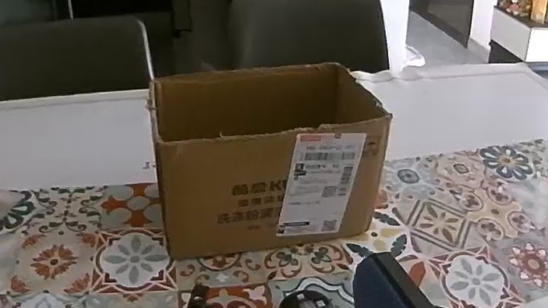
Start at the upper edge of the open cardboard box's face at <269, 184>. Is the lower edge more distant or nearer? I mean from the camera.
more distant
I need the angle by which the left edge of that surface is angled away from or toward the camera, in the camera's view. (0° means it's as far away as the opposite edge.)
toward the camera by 17 degrees
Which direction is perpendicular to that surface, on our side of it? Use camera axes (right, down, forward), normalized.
(0.24, 0.55, -0.80)
